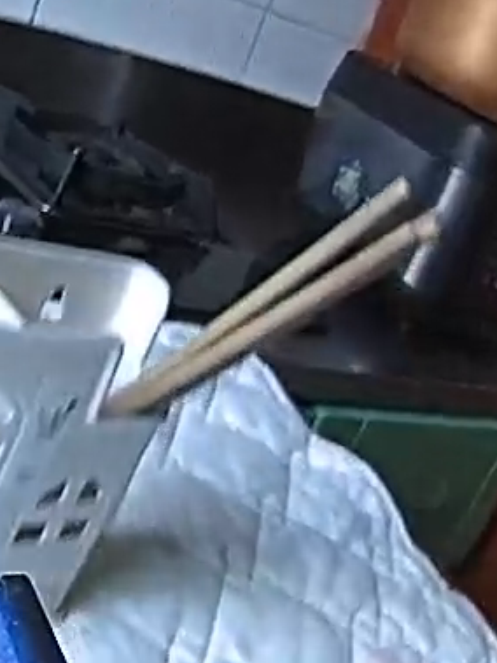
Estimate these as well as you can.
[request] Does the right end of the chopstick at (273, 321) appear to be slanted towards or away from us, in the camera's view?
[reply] towards
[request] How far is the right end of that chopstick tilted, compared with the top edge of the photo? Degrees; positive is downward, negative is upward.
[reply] -30
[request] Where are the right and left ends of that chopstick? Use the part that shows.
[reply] (440, 222) and (103, 416)
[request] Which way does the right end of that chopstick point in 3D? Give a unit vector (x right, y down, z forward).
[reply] x=0.83, y=-0.46, z=-0.31
